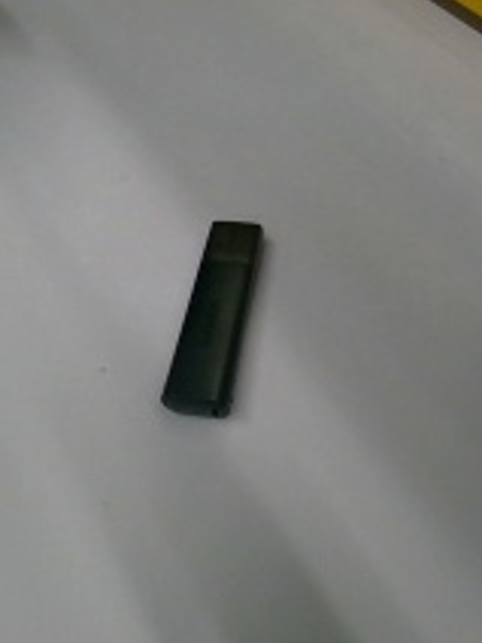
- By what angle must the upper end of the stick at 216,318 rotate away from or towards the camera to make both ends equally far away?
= turn it towards the camera by 32°
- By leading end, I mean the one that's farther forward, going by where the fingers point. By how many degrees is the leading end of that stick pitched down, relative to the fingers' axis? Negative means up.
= -42
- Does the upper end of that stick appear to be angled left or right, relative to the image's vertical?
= right
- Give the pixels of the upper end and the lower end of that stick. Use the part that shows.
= 240,219 and 192,415
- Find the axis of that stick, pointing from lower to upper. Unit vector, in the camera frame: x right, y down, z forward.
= x=0.19, y=-0.84, z=0.51
